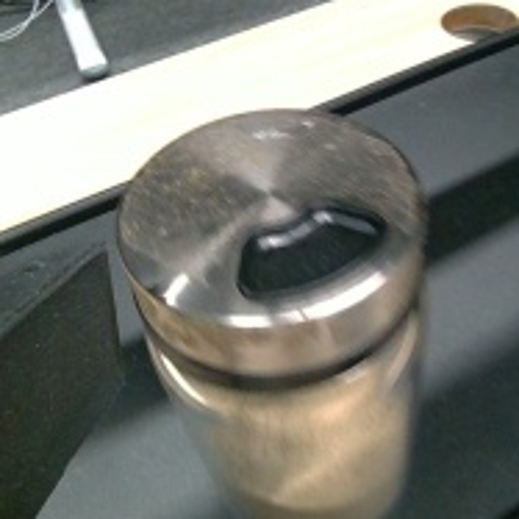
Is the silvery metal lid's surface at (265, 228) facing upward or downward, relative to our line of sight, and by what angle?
42 degrees up.
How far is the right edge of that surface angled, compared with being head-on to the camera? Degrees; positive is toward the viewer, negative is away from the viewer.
10
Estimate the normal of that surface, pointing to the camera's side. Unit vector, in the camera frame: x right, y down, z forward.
x=-0.14, y=-0.63, z=-0.76
